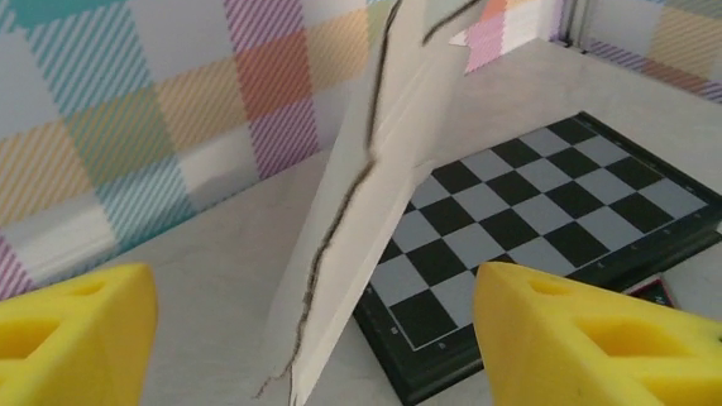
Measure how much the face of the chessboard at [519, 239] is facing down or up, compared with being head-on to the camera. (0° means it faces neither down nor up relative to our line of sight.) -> 42 degrees up.
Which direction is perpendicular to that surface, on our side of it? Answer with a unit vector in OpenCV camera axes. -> [-0.02, -0.70, -0.72]
